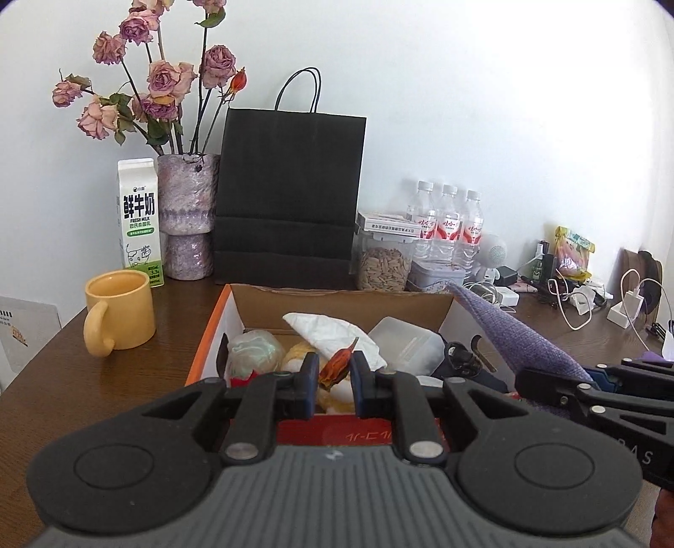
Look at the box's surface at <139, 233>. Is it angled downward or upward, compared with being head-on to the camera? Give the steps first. Normal (right, down, forward): [0.70, 0.29, -0.65]
Result: Downward
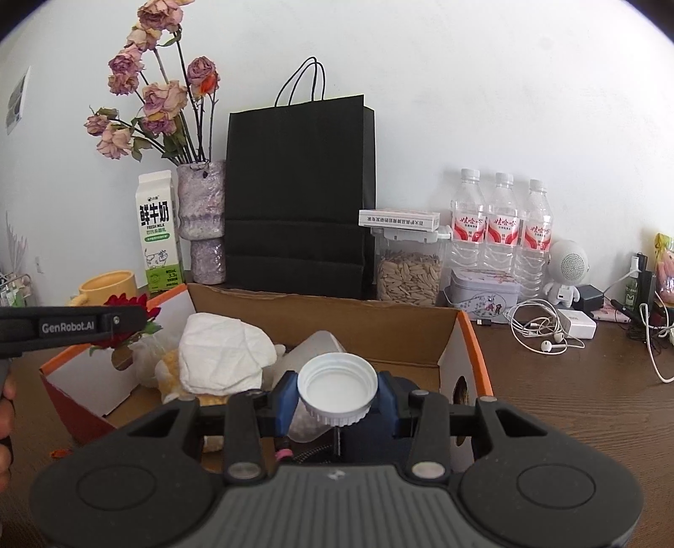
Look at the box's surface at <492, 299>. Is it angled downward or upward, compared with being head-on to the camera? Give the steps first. Normal (right, down, forward): [-0.12, 0.13, -0.98]
Result: Downward
